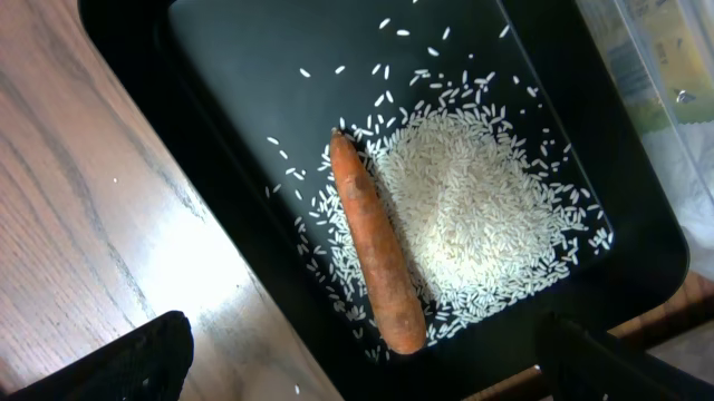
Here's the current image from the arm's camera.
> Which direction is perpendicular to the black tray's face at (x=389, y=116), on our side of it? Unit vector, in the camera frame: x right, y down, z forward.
(-0.05, 0.21, -0.98)
